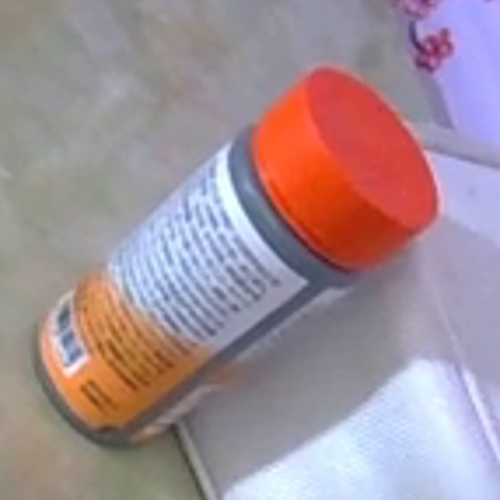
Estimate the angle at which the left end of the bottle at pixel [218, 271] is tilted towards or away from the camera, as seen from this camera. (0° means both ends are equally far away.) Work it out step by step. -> Ends: left [55, 404]; right [403, 120]
Axis, right to left (right, down, forward): [-0.72, 0.57, 0.41]
Result: away from the camera by 26 deg
